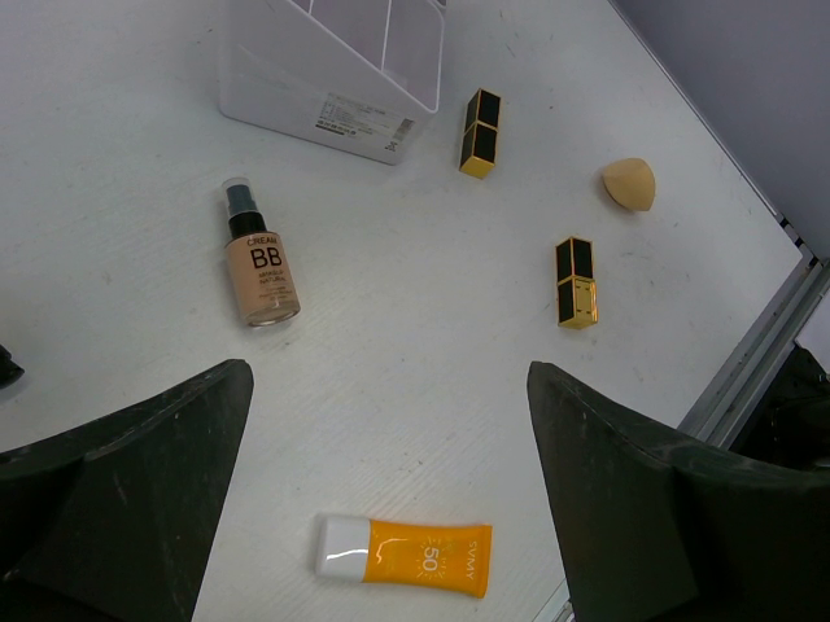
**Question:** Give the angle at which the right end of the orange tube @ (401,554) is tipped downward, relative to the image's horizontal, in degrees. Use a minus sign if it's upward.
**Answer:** 6

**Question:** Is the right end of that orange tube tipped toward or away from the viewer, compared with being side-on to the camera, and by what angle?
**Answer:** 23° away

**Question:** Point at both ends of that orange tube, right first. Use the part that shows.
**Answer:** (491,563) and (312,545)

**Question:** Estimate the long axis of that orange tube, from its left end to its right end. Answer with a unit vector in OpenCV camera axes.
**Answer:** x=0.91, y=0.25, z=0.33

